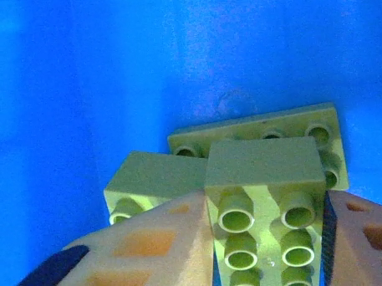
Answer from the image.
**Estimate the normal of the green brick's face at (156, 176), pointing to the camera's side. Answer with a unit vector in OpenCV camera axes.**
x=-0.15, y=-0.73, z=-0.66

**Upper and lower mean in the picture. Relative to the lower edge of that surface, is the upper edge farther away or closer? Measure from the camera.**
Farther away

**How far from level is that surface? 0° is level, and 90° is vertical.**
67 deg

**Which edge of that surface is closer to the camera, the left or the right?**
The right edge

